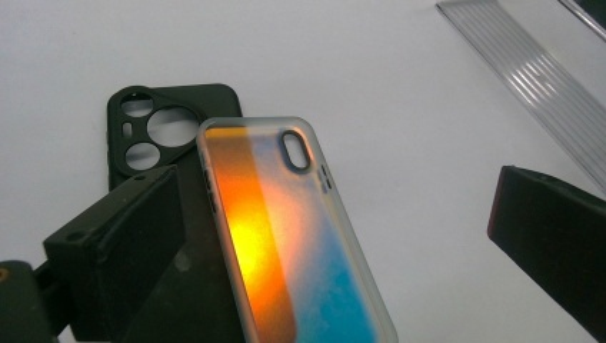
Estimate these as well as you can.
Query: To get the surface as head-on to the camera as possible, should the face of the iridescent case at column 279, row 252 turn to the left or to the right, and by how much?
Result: Turn it left by 14 degrees.
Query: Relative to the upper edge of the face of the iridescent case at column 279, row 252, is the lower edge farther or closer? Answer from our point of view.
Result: Closer.
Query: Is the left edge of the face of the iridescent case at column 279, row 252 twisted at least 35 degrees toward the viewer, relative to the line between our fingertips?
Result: No.
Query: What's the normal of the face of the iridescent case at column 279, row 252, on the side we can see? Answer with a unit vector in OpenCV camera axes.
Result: (0.30, -0.46, -0.83)
